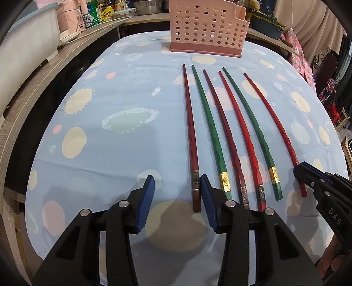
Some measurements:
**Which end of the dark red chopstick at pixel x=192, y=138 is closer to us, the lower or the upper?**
The lower end

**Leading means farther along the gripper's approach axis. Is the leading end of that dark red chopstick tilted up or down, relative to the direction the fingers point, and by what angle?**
Up by 46°

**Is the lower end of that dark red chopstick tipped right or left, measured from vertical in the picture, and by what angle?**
Right by 5°

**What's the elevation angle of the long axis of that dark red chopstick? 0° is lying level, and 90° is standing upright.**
1°

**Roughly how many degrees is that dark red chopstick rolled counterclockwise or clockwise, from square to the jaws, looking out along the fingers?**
Counterclockwise by 2°

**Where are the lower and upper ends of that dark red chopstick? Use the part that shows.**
x=197, y=212 and x=183, y=63

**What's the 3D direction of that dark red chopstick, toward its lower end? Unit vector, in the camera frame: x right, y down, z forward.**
(0.02, 0.88, -0.47)

